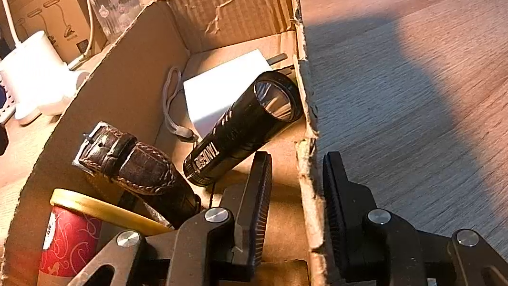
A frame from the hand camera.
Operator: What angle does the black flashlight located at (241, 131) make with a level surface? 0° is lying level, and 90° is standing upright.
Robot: 40°
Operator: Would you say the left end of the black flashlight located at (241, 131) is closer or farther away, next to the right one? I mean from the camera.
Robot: Farther away
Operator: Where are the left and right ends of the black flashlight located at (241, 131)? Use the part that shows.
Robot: (188, 180) and (293, 82)
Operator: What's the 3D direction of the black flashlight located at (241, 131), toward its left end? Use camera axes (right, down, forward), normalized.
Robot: x=-0.52, y=0.44, z=0.73
